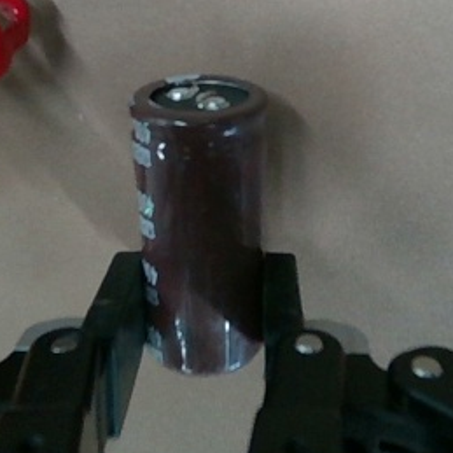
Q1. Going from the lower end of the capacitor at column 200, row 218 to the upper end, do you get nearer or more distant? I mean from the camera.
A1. nearer

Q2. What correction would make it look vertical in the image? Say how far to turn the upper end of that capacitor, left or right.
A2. turn it right by 3°

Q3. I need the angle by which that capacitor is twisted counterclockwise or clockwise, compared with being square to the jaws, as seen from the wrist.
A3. 0°

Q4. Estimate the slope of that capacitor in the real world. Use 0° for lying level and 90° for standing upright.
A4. 0°

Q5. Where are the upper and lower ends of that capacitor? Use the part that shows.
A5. column 193, row 75 and column 207, row 374

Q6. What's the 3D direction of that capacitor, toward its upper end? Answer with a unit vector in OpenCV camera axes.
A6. (-0.04, -0.91, -0.41)

